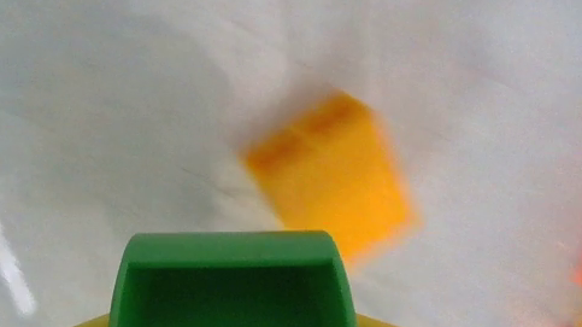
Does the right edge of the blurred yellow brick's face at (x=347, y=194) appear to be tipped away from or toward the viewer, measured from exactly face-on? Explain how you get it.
Normal (right, down, forward): [0.37, 0.40, -0.84]
Result: Away.
